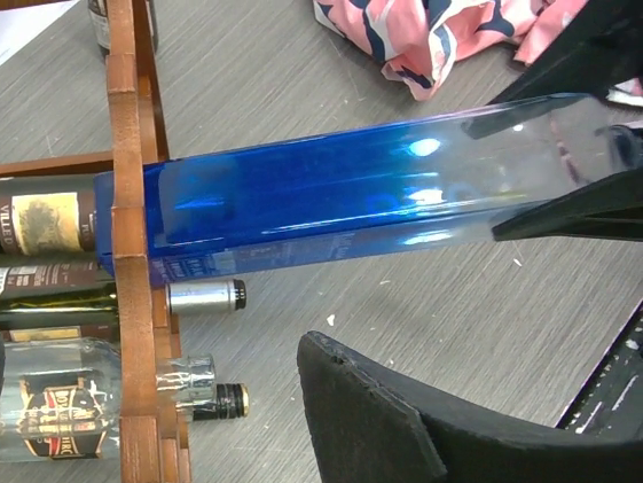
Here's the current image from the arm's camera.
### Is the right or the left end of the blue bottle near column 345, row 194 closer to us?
left

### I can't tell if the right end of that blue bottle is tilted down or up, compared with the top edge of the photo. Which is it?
up

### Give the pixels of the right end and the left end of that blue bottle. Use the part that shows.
column 627, row 151 and column 141, row 226

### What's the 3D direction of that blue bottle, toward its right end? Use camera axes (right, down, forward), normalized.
[0.98, -0.13, 0.16]

